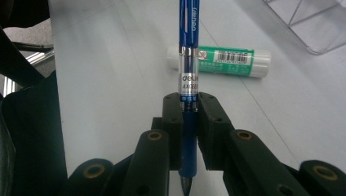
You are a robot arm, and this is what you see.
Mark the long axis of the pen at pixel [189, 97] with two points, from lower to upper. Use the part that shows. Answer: [189, 195] and [188, 0]
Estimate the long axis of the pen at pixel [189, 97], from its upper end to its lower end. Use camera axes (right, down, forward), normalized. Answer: [0.02, 0.99, 0.13]
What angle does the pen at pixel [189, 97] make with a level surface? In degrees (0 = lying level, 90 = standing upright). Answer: 29 degrees
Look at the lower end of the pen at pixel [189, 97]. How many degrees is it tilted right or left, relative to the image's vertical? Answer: 0 degrees
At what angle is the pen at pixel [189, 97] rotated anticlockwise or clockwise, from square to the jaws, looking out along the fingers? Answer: 1 degree anticlockwise
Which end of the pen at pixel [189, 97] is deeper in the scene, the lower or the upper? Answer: lower
